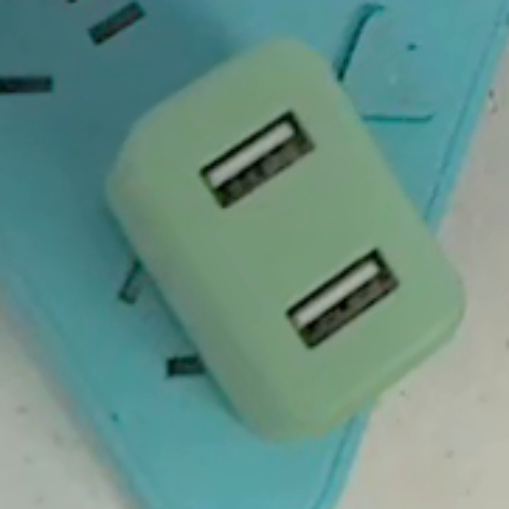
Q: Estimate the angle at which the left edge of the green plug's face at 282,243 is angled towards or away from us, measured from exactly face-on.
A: 7° towards
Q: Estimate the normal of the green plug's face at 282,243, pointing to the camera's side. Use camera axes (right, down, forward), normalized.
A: [0.11, -0.08, -0.99]
